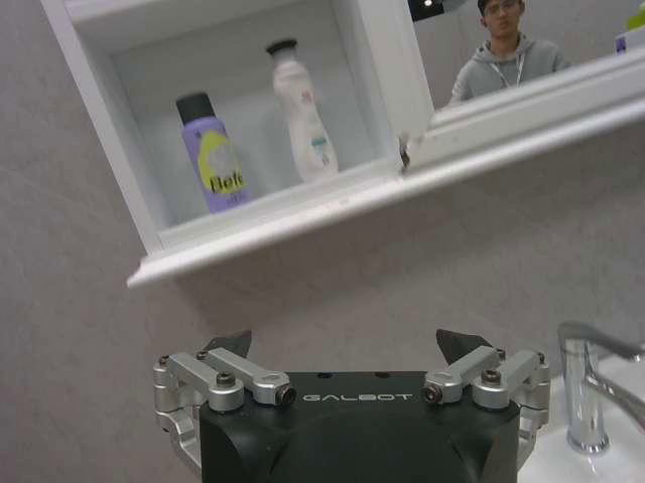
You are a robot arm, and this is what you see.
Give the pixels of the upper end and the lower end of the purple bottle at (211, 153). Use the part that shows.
(191, 94) and (230, 208)
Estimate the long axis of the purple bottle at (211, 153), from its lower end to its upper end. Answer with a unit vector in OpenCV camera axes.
(-0.27, -0.93, -0.27)
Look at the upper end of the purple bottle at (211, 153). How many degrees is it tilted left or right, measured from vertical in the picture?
left by 19 degrees
